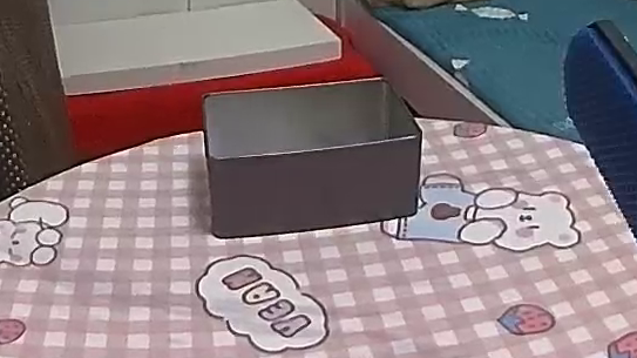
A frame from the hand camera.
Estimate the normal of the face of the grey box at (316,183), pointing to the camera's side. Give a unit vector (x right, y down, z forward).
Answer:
x=0.19, y=0.54, z=-0.82
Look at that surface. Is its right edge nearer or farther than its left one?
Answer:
Farther
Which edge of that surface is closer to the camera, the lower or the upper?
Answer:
Upper
